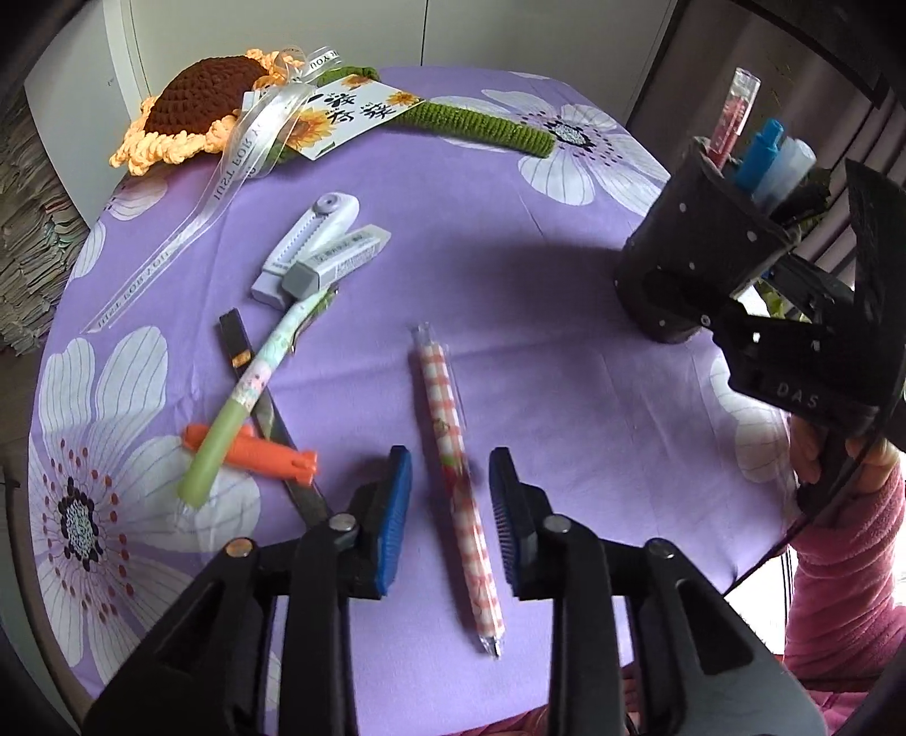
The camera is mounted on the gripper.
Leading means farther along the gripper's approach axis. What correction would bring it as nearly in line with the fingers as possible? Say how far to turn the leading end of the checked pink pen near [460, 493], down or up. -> Turn it down by 51 degrees.
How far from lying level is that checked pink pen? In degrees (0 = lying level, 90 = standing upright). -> 0 degrees.
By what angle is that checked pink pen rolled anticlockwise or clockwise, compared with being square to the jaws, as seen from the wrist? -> Anticlockwise by 15 degrees.
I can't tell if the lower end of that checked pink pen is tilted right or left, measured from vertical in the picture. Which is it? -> Right.
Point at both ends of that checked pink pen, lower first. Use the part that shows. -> [497, 658] and [427, 324]
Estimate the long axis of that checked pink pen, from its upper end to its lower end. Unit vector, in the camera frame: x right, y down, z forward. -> (0.20, 0.90, -0.40)
